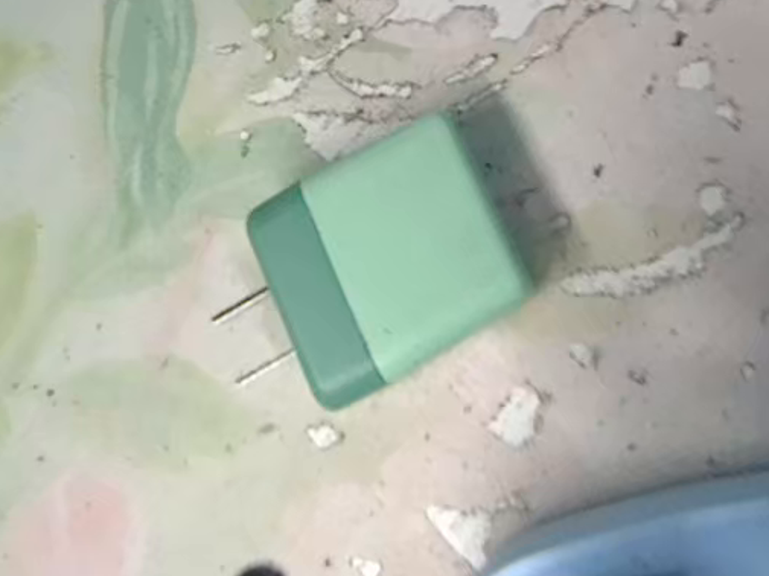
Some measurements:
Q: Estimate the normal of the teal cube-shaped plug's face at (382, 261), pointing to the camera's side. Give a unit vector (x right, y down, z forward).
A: (-0.22, 0.01, -0.98)
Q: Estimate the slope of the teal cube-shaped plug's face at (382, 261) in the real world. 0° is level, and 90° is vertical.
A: 1 degree
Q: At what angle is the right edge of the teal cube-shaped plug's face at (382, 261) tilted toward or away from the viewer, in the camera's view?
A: 13 degrees toward
